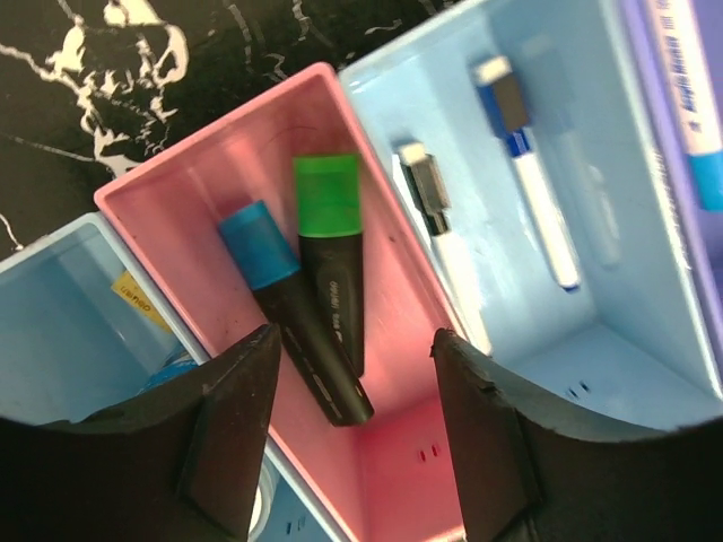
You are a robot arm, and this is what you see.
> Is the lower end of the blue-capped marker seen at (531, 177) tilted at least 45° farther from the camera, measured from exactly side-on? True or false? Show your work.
Ends: lower (575, 289); upper (486, 61)
Axis, upper to lower (right, down, forward): x=0.49, y=0.79, z=0.37
Result: False.
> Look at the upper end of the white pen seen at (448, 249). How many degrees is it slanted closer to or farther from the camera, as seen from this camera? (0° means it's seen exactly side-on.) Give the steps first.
Ends: upper (409, 143); lower (487, 355)
Axis, lower to upper (right, down, forward): x=-0.39, y=-0.84, z=-0.39
Result: 26° closer to the camera.
